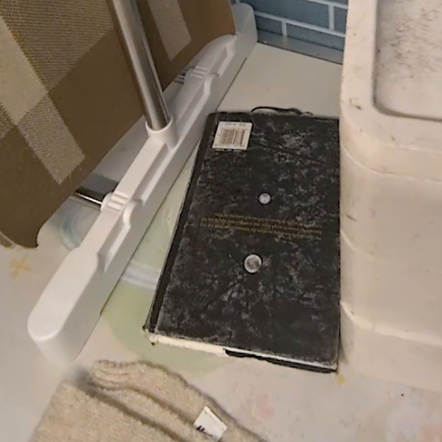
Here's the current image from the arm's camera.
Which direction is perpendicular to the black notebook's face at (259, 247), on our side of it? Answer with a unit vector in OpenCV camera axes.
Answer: [-0.09, -0.53, -0.84]
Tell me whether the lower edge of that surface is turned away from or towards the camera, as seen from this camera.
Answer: Towards the camera.
